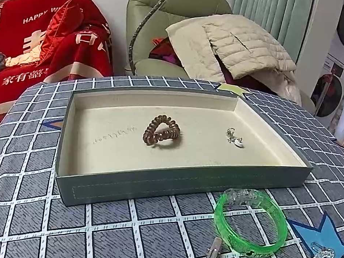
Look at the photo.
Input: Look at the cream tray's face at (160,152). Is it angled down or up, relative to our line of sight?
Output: up
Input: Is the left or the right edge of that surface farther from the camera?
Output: right
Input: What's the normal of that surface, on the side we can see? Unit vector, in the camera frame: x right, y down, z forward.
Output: x=0.16, y=-0.87, z=-0.47
